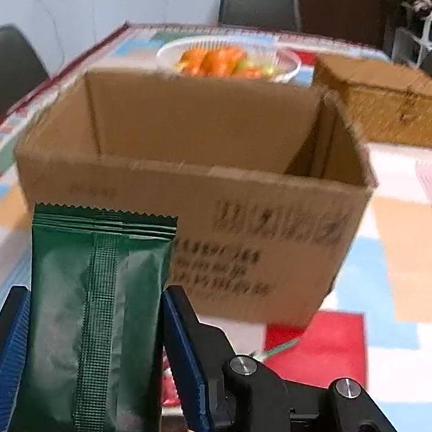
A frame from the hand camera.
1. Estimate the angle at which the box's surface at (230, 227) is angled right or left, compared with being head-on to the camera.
Left by 7 deg
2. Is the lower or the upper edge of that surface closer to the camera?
Upper
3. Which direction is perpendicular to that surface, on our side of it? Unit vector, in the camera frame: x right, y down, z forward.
[-0.12, 0.68, -0.73]
